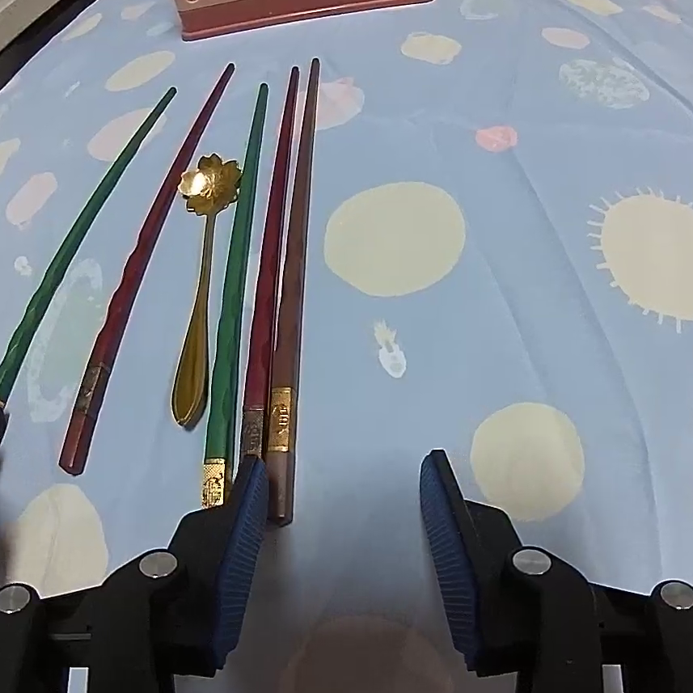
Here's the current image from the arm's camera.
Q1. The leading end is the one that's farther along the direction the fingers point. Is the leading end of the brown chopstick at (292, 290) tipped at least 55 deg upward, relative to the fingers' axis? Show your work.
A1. Ends: upper (316, 58); lower (276, 524)
Axis, lower to upper (right, down, forward): (0.01, -0.86, 0.50)
Fingers: (0.00, -0.26, 0.97)
Result: No.

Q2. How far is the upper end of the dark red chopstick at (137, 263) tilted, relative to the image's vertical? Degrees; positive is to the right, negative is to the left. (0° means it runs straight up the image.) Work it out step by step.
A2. Ends: upper (232, 63); lower (69, 473)
Result: 22

